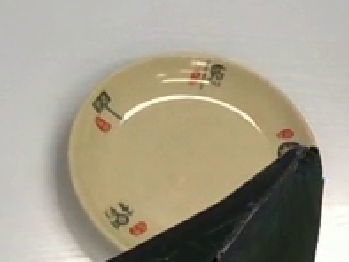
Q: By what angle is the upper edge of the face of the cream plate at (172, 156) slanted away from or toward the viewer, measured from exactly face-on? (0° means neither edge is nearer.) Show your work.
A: Normal (right, down, forward): [0.28, -0.47, -0.84]
Result: Away by 27°
